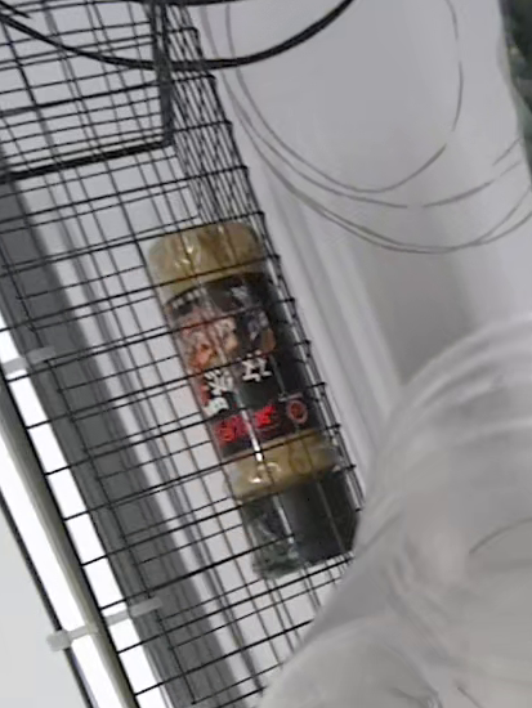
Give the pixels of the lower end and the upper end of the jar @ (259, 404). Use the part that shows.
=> (322, 564) and (189, 227)
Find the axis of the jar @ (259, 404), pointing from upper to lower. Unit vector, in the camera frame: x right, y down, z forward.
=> x=0.35, y=0.93, z=-0.12
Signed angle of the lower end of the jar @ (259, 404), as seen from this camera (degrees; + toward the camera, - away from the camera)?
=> 4
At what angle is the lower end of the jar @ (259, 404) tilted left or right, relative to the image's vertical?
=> 22 degrees right
